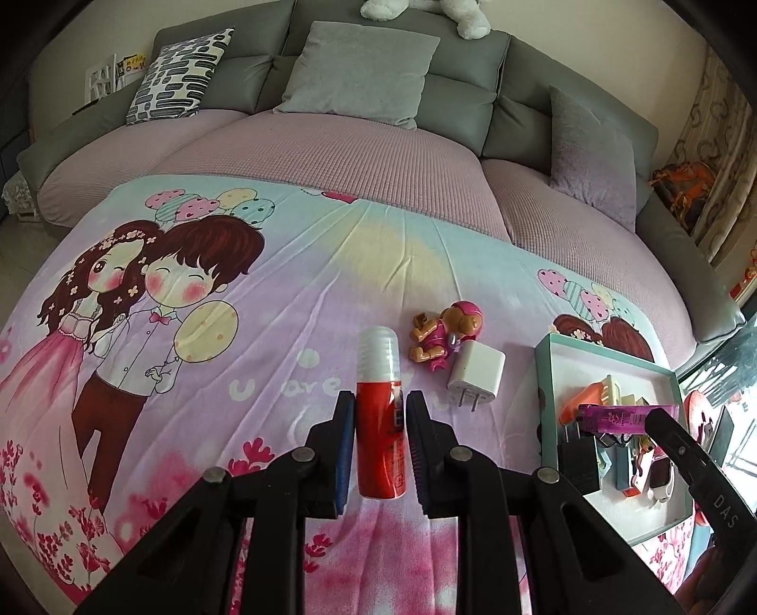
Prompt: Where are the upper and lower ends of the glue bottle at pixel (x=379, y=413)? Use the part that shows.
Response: (x=378, y=326) and (x=381, y=499)

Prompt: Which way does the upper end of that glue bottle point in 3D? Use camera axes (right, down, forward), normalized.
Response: [-0.02, -0.90, 0.44]

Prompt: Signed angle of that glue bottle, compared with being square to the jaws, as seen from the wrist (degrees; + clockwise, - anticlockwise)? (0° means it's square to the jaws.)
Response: -1

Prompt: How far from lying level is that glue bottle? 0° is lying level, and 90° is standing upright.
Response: 12 deg

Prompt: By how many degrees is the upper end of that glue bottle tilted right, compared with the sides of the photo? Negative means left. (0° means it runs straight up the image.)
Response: -1

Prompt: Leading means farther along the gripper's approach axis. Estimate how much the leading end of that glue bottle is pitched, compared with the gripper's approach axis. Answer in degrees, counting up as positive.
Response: 52

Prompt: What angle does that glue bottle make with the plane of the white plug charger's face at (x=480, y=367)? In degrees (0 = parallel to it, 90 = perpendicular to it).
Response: 7 deg

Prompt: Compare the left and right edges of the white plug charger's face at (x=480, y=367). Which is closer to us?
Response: the left edge

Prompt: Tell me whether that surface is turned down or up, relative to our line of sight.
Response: up

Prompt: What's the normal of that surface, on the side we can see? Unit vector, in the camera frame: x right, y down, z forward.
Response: [0.13, -0.55, -0.82]

